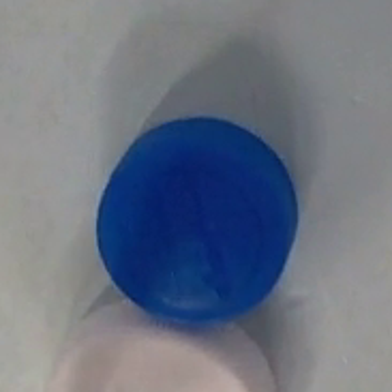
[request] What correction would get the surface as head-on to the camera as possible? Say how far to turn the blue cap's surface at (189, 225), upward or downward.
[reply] Turn it up by 14°.
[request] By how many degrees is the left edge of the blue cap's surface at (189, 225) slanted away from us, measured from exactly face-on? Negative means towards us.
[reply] 6
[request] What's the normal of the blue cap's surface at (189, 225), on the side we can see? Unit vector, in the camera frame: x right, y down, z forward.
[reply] [-0.09, 0.22, -0.97]
